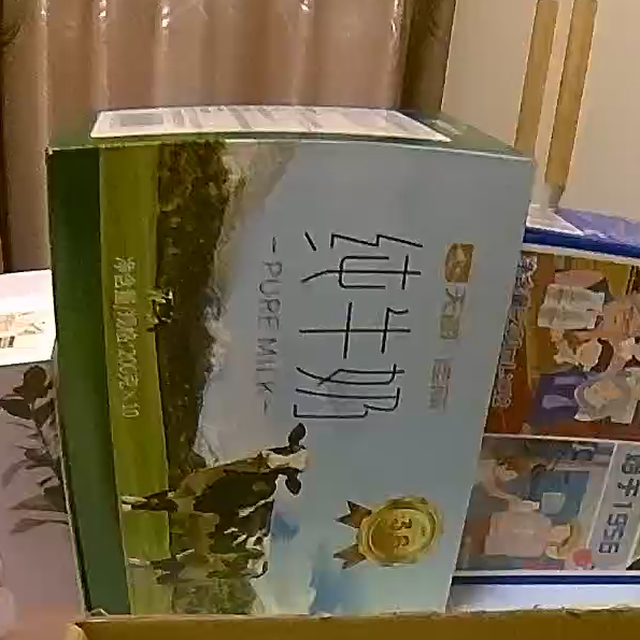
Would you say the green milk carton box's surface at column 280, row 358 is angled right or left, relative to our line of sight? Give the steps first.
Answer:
Normal (right, down, forward): (0.20, 0.37, -0.91)
Result: Right.
